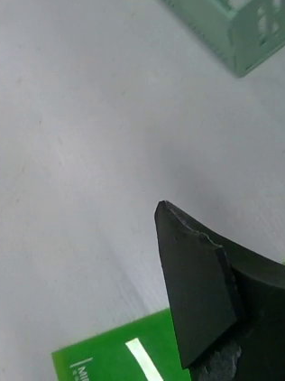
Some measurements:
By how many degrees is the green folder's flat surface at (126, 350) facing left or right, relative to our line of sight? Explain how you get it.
Normal (right, down, forward): x=-0.27, y=-0.22, z=-0.94
Result: 19° left
